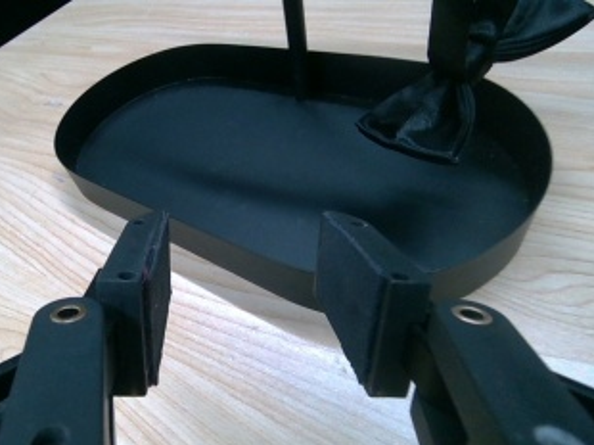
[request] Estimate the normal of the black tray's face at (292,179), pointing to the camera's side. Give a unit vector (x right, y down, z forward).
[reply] [-0.11, -0.65, -0.75]
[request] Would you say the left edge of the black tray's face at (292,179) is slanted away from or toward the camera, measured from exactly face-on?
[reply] away
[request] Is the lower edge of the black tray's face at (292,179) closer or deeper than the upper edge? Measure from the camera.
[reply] closer
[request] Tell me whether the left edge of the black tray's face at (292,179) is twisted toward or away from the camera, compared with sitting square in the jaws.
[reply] away
